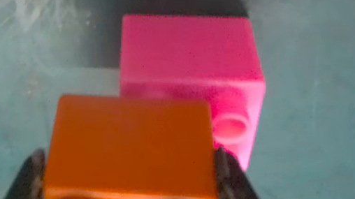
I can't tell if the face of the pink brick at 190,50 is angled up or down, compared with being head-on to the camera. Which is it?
Up.
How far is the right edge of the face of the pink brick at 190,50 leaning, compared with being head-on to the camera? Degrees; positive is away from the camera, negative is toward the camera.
7
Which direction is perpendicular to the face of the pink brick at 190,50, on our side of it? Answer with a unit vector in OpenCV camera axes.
x=0.07, y=-0.62, z=-0.78
